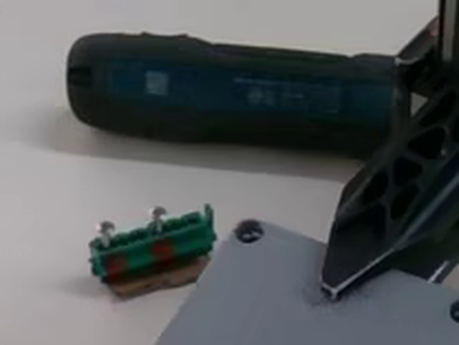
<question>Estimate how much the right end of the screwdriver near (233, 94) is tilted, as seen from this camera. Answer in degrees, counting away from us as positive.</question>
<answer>-5</answer>
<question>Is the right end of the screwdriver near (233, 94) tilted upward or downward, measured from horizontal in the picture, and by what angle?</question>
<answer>5° down</answer>
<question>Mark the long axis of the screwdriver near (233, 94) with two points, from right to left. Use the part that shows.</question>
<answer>(395, 110) and (67, 79)</answer>
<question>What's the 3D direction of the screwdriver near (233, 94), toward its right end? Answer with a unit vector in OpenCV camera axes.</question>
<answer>[0.99, 0.08, -0.08]</answer>
